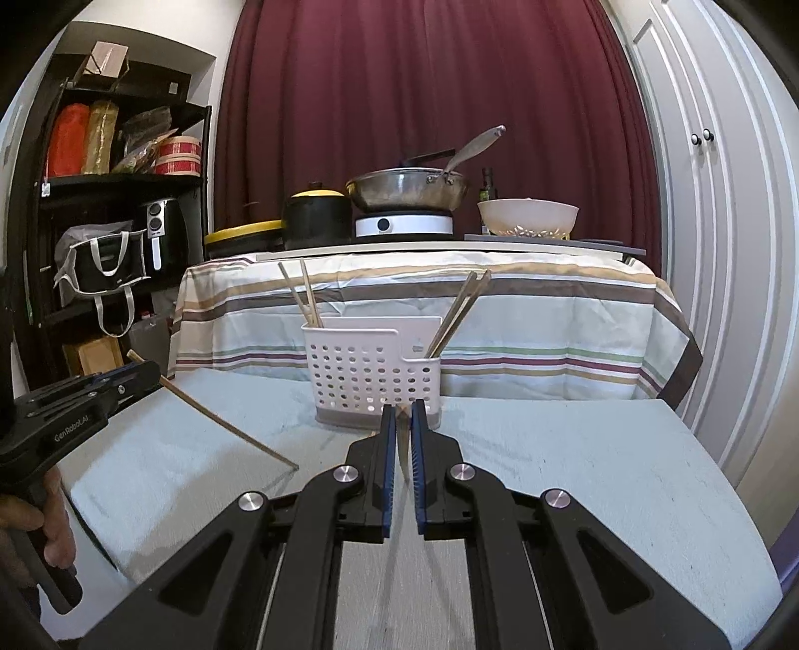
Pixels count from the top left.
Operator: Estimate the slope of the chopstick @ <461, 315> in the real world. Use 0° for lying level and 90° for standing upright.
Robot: 54°.
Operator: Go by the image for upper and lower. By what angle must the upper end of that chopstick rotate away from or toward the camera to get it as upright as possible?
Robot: Turn it away from the camera by 24°.
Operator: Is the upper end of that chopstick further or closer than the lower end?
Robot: Closer.
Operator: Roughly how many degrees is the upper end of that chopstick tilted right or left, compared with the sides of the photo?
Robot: Right by 34°.
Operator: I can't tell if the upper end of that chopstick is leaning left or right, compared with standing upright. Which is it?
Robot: Right.
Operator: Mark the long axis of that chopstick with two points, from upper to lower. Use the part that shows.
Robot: <491, 271> and <431, 359>
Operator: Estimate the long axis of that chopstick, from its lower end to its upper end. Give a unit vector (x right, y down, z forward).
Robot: (0.35, -0.68, -0.65)
